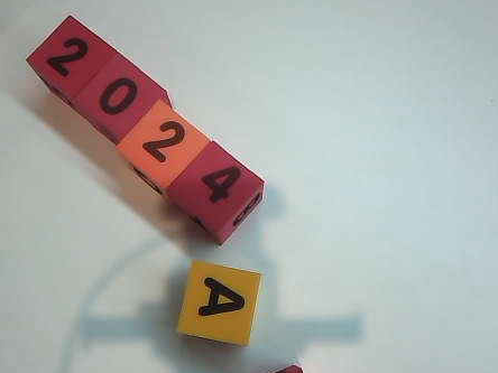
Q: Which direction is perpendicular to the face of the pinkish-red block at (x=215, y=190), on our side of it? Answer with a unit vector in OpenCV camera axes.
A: x=0.01, y=-0.27, z=-0.96
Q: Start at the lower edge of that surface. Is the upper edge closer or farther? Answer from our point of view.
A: farther
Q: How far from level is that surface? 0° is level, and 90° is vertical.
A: 0°
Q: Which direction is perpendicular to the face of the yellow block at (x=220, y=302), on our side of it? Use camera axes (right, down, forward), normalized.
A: x=0.01, y=-0.28, z=-0.96
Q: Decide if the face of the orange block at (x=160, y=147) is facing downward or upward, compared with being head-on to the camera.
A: up
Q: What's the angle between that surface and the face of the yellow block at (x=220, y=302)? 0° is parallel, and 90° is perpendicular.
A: 1°
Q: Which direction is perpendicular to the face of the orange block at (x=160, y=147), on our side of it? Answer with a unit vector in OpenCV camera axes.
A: x=0.01, y=-0.27, z=-0.96
